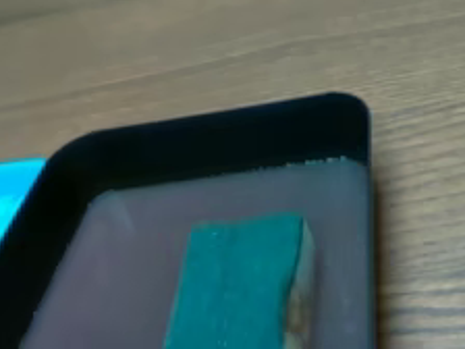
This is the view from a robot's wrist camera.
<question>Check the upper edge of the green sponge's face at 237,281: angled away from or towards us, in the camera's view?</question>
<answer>away</answer>
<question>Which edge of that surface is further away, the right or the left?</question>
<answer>left</answer>
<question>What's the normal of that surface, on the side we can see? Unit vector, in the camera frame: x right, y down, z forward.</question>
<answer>x=-0.26, y=-0.72, z=-0.64</answer>
